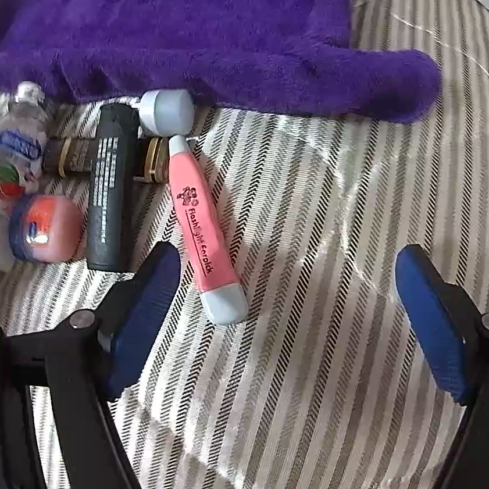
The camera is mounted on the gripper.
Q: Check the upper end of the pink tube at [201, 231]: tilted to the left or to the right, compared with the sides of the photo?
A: Left
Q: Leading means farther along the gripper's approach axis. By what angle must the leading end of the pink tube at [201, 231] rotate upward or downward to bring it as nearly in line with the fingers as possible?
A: Turn it down by 45 deg
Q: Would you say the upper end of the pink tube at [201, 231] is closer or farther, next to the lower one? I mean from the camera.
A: Farther
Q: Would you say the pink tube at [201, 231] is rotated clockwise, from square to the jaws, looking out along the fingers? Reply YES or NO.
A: NO
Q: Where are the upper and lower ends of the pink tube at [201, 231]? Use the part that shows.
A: [175, 136] and [233, 323]
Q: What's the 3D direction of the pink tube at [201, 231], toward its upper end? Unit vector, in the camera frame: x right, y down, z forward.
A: x=-0.33, y=-0.90, z=0.30
